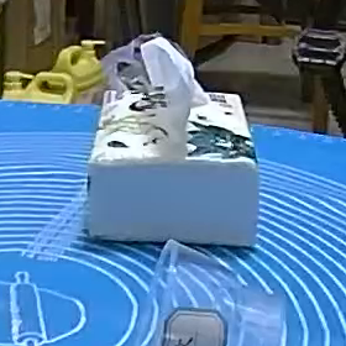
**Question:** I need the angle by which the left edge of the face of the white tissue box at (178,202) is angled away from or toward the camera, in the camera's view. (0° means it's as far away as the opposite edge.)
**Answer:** 0°

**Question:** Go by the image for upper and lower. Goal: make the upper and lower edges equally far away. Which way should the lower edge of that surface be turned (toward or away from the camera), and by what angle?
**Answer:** Turn it toward the camera by 18°

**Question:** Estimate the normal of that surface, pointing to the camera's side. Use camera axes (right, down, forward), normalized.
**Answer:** (-0.01, 0.28, -0.96)

